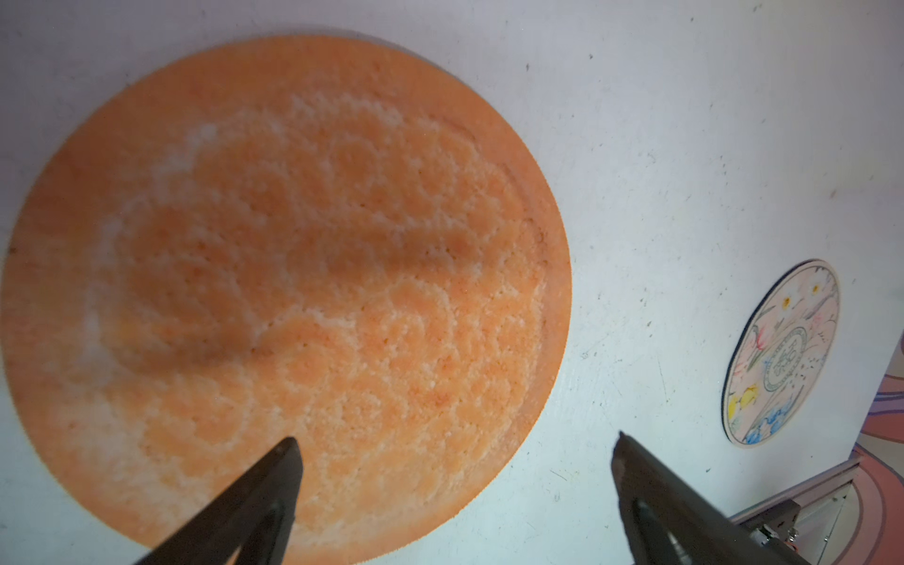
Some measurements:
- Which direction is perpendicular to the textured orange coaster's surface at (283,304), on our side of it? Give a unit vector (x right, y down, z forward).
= (0.38, 0.26, -0.89)
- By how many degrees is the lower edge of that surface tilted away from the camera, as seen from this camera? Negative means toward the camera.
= 19
